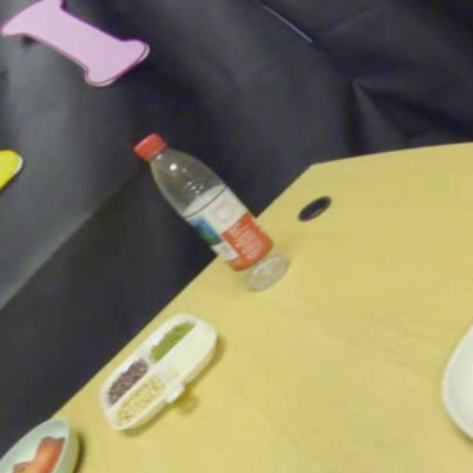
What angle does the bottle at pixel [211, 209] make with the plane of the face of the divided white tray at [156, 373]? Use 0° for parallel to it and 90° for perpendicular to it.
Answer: 82 degrees
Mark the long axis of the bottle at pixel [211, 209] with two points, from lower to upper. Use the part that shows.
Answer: [273, 282] and [143, 140]
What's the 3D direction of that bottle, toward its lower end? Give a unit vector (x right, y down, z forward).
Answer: [0.59, 0.79, 0.15]
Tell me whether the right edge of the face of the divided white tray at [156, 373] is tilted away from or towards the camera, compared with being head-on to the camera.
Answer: Towards
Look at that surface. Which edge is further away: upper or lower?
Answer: Upper
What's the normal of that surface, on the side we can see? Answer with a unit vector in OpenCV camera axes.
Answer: [-0.62, -0.73, -0.28]
